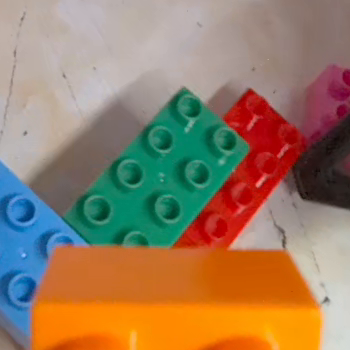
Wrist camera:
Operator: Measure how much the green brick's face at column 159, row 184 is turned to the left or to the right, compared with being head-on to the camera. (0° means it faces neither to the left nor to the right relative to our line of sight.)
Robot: 8 degrees right
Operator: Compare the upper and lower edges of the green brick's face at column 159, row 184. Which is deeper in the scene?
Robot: upper
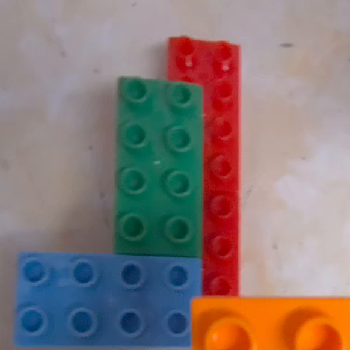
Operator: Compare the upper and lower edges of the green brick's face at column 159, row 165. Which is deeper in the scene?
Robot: upper
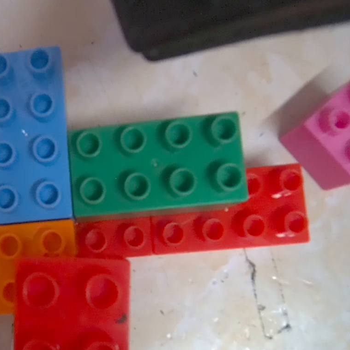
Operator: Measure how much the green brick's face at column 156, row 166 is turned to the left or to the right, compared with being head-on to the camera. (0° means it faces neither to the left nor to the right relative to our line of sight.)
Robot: 10 degrees right
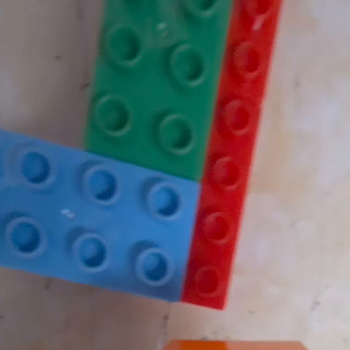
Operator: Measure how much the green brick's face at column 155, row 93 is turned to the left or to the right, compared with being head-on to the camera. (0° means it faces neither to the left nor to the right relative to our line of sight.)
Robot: 1 degree right
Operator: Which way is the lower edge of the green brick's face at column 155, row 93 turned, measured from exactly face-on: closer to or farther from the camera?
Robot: closer
